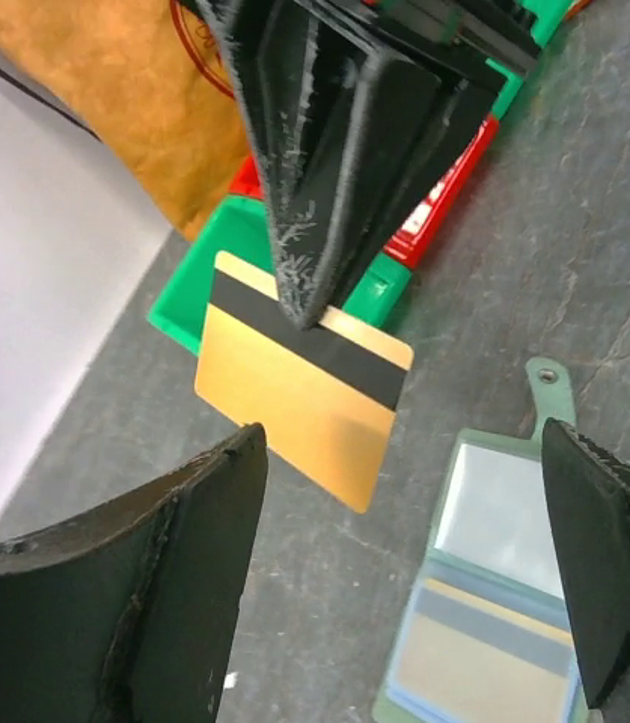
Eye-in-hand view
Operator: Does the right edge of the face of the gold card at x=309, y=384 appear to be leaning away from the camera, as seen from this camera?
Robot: no
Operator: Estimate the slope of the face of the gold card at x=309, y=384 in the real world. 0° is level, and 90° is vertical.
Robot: 29°
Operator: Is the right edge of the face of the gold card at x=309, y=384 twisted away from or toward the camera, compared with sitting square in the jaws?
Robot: toward
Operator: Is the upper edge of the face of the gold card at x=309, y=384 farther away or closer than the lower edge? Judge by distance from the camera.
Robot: closer
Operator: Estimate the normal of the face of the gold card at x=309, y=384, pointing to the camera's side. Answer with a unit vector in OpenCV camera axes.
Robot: x=-0.70, y=0.10, z=-0.71
